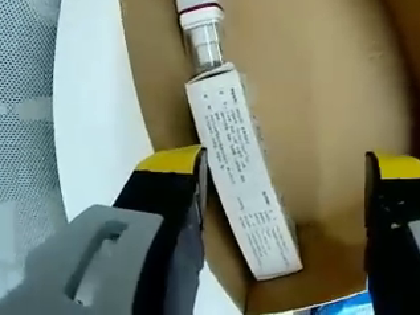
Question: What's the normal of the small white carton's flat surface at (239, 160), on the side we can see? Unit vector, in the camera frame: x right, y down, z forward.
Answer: (-0.21, 0.22, -0.95)

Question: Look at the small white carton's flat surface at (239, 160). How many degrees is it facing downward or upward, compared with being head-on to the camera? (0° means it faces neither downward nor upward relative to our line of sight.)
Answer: 14 deg down

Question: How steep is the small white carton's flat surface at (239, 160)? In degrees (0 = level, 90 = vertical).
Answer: 5 deg

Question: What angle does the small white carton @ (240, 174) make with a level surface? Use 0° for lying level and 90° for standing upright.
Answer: 0 deg

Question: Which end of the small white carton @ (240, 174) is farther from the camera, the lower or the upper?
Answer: lower

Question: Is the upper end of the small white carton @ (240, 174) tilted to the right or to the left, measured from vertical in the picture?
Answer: left

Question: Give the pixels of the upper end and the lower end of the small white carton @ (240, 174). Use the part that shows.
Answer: (209, 67) and (280, 276)

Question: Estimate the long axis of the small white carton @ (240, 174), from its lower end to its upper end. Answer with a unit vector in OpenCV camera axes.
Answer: (-0.27, -0.95, -0.16)

